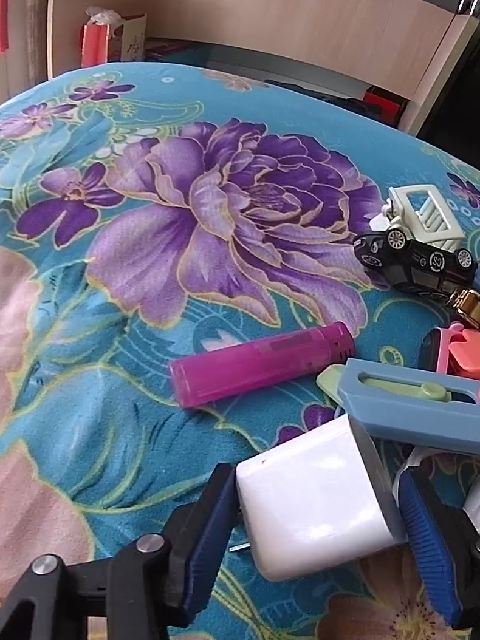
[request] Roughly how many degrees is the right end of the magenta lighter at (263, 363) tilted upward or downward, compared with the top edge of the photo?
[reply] 16 degrees up
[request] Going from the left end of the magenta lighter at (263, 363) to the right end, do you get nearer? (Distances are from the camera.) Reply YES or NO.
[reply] NO
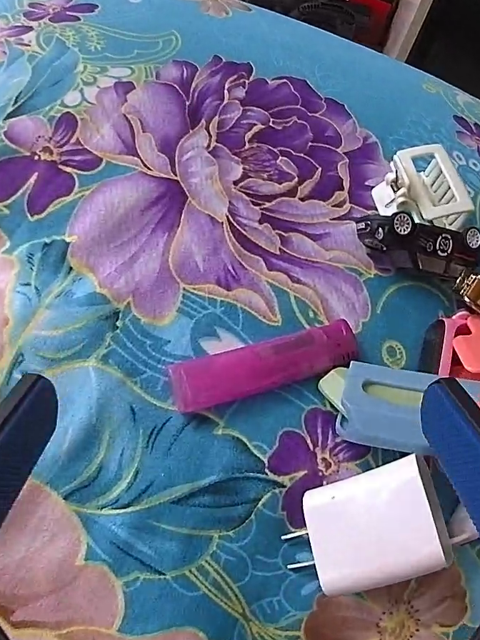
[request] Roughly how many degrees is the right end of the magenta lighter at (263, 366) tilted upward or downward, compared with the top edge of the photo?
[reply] 18 degrees up
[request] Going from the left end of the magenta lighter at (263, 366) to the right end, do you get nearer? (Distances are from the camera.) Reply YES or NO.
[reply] NO
